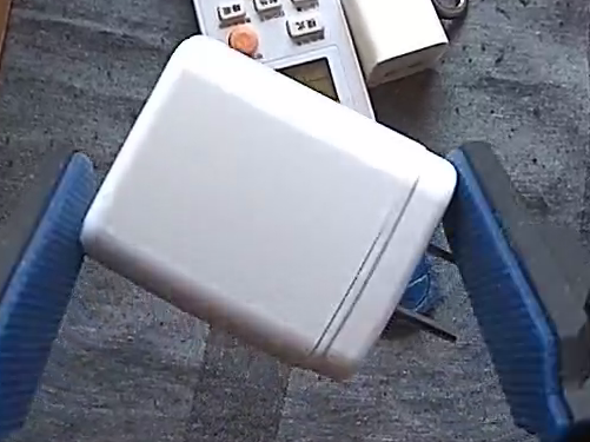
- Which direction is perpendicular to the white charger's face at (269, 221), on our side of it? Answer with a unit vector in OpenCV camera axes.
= (-0.02, 0.05, -1.00)
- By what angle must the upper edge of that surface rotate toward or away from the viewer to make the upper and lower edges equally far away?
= Turn it 3° away from the viewer.
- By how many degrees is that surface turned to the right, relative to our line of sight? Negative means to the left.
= -3
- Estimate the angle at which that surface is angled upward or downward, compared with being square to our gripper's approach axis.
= 32° up.
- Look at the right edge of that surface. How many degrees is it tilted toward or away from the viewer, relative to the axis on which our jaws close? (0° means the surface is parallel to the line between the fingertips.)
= 3° toward.
